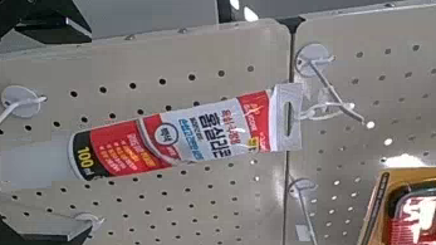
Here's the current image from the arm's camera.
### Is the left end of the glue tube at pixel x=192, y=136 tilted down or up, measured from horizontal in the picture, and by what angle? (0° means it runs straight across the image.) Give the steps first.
Ends: left x=70, y=163; right x=306, y=111
Result: down by 12 degrees

